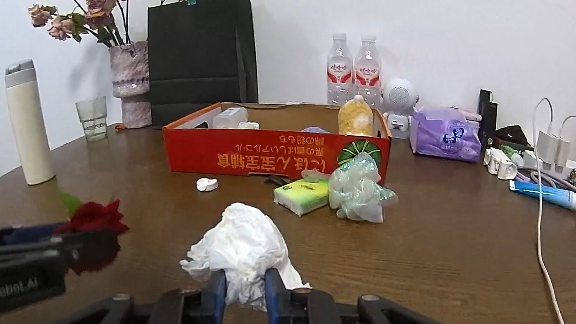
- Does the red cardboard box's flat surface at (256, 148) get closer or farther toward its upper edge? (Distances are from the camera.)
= Closer.
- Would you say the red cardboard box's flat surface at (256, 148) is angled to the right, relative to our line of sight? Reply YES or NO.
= NO
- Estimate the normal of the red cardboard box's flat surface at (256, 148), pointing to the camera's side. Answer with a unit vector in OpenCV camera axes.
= (-0.19, 0.38, -0.91)
